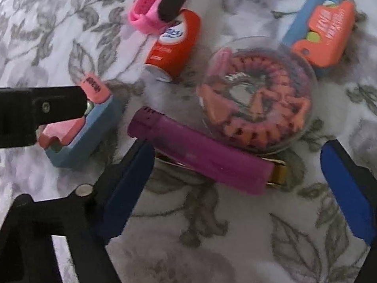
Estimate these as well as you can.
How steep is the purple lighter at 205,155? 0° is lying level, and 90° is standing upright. 1°
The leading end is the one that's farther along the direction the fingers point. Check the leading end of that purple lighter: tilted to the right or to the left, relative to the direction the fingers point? to the left
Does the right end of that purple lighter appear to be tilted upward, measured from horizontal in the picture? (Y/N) N
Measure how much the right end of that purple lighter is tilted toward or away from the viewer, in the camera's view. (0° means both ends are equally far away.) toward the viewer by 11°
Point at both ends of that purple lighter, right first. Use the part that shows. 281,188 and 133,116
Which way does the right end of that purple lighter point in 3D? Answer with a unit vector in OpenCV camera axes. x=0.86, y=0.43, z=-0.26
